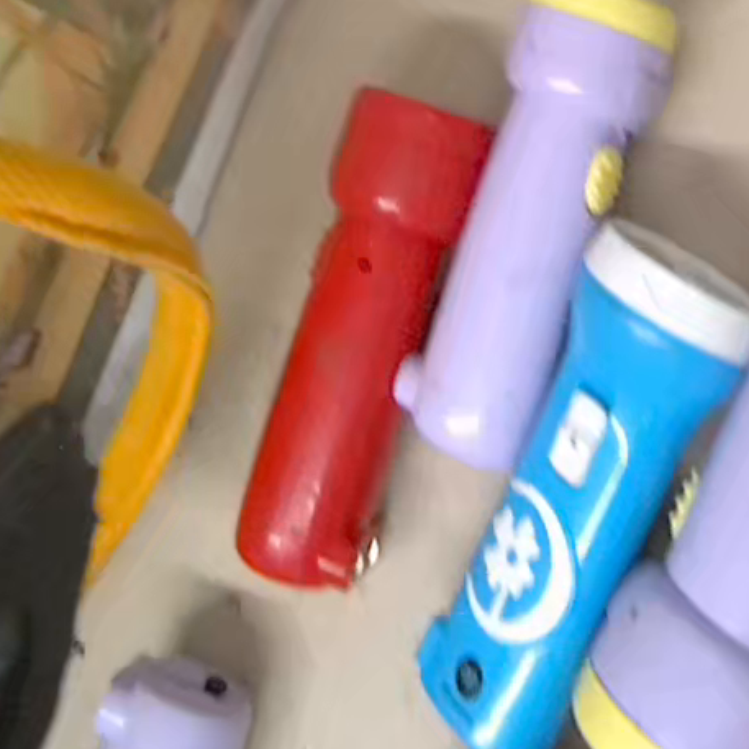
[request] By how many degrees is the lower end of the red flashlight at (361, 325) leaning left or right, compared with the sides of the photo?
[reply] 15 deg left
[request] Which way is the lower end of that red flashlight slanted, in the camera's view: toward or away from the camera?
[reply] away
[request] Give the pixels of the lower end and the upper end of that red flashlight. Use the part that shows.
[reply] (290, 584) and (422, 102)
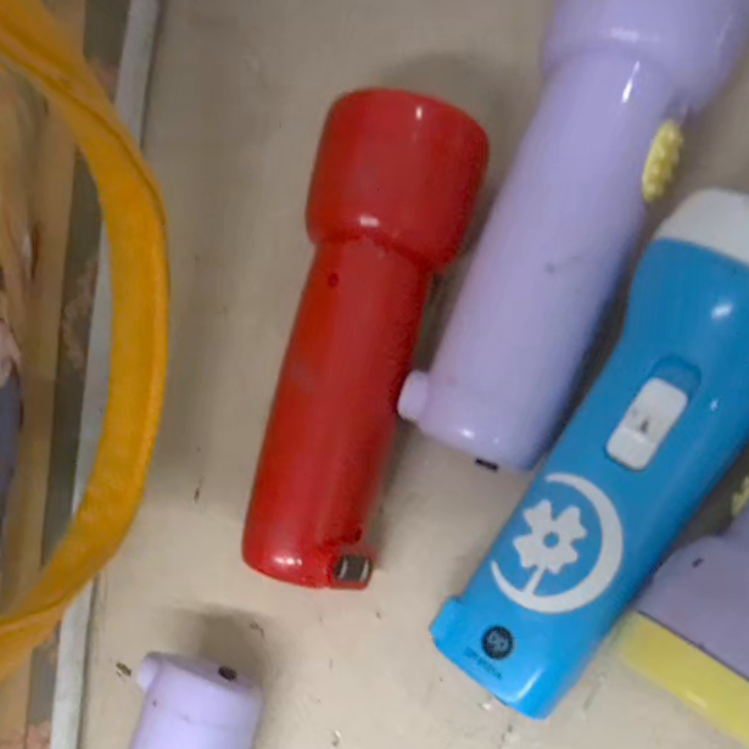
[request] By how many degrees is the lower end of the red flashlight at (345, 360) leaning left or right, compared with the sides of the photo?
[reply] 14 deg left
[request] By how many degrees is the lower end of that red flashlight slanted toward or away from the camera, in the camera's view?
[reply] 6 deg toward
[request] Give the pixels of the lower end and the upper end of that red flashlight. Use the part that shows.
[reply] (289, 583) and (412, 95)
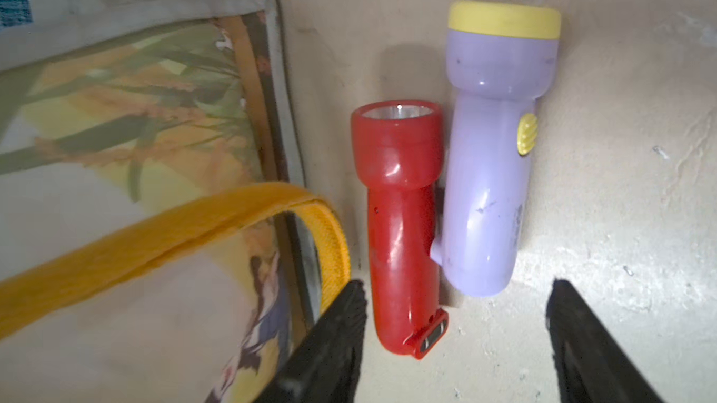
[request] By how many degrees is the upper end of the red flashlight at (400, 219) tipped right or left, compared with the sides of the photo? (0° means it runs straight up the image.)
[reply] 3 deg left
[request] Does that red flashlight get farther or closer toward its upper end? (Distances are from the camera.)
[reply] closer
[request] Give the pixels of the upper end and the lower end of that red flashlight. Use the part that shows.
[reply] (394, 100) and (408, 361)
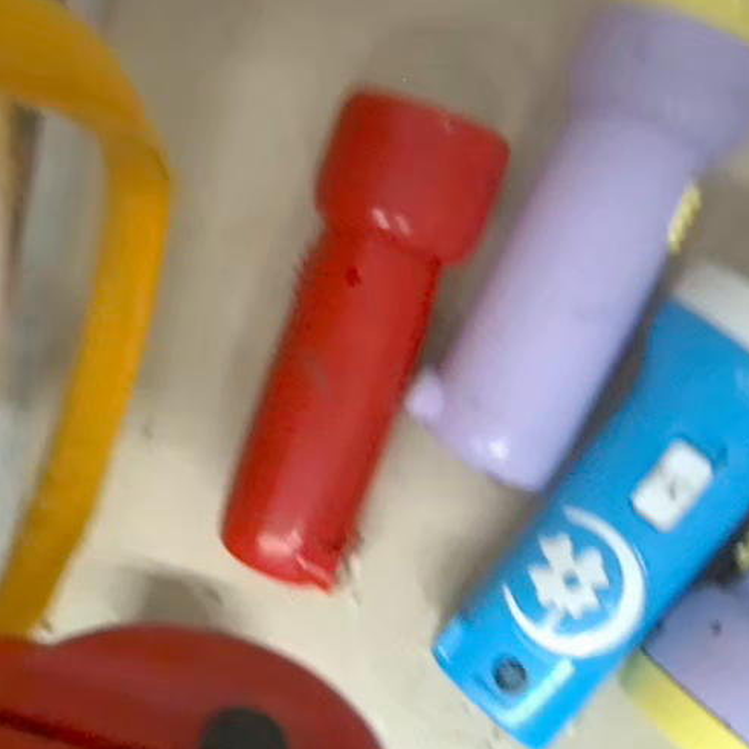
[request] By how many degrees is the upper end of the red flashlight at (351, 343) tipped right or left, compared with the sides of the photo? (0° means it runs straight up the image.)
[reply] 20 deg right
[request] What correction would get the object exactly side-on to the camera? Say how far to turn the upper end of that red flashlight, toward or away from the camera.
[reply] turn it 6 deg away from the camera
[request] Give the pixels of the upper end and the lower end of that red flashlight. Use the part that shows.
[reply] (434, 107) and (268, 575)
